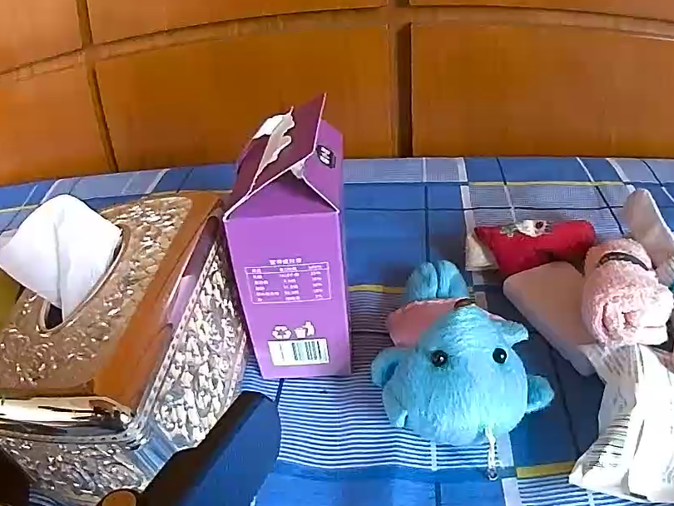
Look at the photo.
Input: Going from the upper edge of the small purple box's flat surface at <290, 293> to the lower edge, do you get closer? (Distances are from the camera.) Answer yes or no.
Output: no
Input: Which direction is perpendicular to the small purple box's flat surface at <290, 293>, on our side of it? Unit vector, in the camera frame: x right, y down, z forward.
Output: (0.02, 0.57, -0.82)
